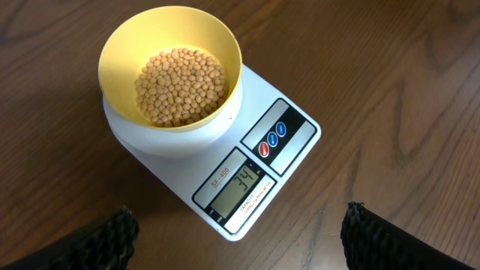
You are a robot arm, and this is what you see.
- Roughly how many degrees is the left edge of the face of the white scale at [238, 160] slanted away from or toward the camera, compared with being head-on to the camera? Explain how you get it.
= Normal (right, down, forward): [0.11, -0.24, -0.97]
Result: Toward by 6°
